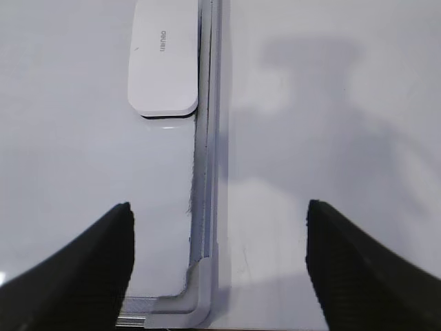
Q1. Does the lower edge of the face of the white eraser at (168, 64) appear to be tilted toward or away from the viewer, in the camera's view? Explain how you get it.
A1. Normal (right, down, forward): [-0.02, -0.32, -0.95]
Result: Toward.

